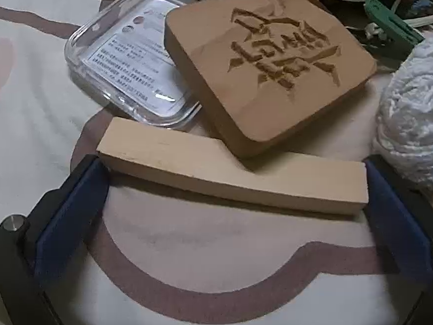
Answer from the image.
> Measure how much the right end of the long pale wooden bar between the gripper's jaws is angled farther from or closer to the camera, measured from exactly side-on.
closer by 2°
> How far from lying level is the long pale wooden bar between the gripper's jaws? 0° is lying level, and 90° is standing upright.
1°
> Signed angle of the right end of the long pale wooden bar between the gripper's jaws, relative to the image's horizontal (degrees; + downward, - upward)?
12
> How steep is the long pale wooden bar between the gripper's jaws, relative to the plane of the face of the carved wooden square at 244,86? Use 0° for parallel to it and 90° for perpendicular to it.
10°
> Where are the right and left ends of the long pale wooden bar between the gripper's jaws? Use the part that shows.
369,196 and 98,140
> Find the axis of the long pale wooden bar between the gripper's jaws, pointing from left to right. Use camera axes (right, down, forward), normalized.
[0.97, 0.21, -0.09]
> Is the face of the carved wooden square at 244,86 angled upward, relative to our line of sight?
yes
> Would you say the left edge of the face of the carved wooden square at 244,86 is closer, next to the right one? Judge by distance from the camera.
yes
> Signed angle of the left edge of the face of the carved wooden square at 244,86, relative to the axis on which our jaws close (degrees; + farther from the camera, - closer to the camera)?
-10
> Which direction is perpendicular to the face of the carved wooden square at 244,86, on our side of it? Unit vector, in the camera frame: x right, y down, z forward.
[0.15, -0.30, -0.94]
